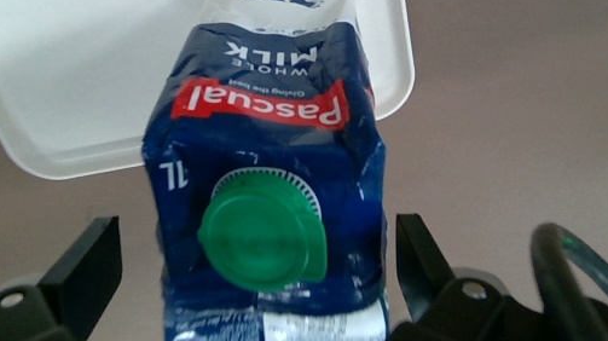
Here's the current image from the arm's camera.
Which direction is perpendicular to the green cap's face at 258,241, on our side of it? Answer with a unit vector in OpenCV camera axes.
x=-0.04, y=0.42, z=-0.91
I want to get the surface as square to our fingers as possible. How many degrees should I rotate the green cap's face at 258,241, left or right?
turn it 5 degrees right
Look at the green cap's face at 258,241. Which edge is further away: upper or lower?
lower
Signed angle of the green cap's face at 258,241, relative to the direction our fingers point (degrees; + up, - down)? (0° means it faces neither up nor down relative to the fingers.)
-4
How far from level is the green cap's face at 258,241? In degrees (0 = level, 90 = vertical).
13 degrees
